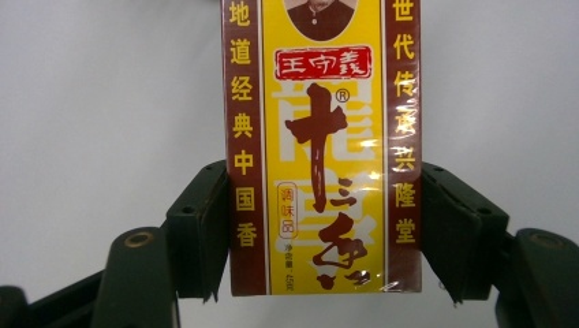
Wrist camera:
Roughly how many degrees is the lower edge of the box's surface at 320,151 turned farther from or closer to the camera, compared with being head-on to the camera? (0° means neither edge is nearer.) 1° farther.
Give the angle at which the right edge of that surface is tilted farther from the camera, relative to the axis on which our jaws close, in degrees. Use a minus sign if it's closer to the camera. -1
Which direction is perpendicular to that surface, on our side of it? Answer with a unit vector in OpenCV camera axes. (-0.02, 0.07, -1.00)
